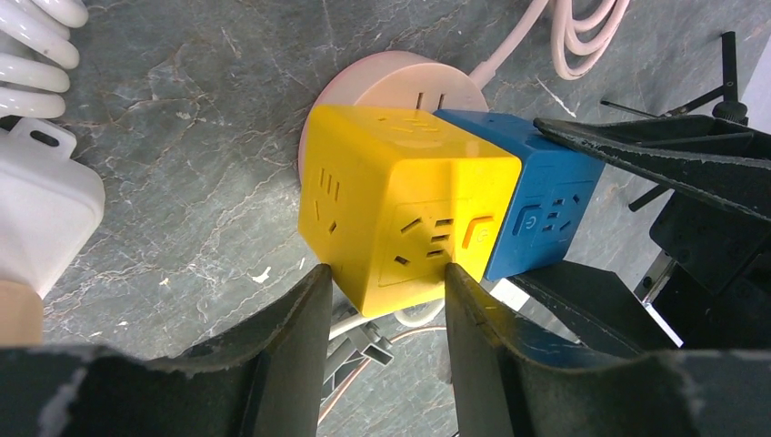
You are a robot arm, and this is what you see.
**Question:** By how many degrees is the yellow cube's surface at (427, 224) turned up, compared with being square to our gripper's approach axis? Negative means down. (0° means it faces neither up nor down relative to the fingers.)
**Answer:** 20

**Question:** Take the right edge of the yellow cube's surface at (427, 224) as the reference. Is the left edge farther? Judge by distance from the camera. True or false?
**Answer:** False.

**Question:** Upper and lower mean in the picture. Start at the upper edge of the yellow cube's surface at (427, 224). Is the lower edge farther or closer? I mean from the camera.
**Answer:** Farther.

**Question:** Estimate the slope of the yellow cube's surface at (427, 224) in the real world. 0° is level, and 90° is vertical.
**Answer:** 3°.

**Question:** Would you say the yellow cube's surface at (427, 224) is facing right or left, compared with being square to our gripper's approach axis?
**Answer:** Right.

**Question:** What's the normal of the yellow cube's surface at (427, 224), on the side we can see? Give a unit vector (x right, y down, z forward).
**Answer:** [0.52, 0.42, -0.74]

